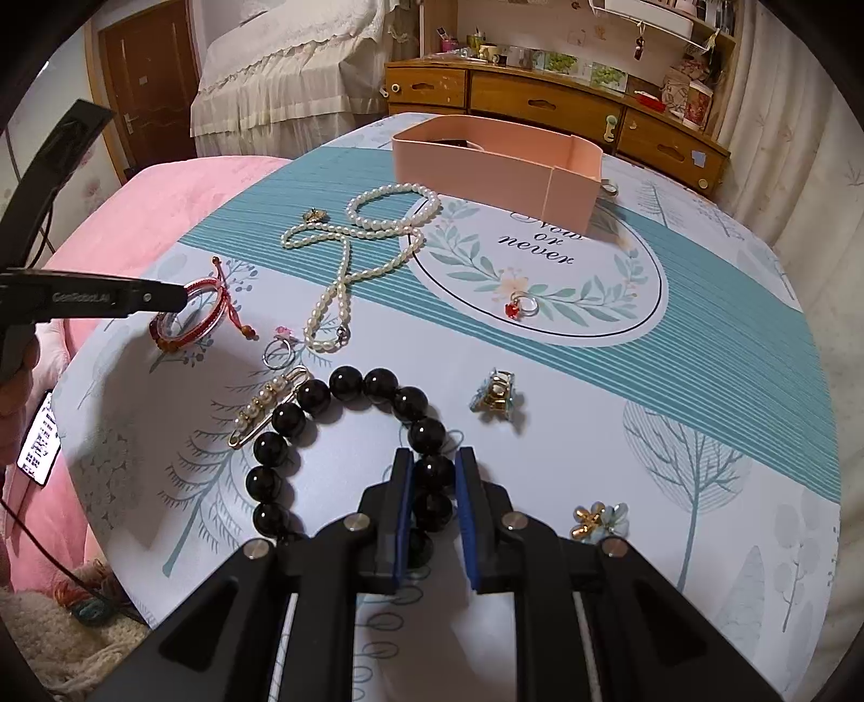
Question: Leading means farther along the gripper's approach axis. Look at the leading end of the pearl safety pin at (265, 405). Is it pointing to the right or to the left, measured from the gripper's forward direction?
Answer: right

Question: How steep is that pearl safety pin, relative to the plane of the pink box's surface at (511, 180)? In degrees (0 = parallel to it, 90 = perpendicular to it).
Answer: 81 degrees

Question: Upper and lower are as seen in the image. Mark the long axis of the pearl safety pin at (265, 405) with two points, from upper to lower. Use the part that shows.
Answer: (304, 365) and (228, 445)

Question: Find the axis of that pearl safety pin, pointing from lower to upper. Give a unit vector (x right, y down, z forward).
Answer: [0.58, -0.65, 0.48]

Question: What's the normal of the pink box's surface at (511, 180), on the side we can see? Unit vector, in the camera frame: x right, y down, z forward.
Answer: [-0.45, 0.72, -0.53]

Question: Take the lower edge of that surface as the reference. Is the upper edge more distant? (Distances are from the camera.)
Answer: no

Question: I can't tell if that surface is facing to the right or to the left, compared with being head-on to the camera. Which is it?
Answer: left

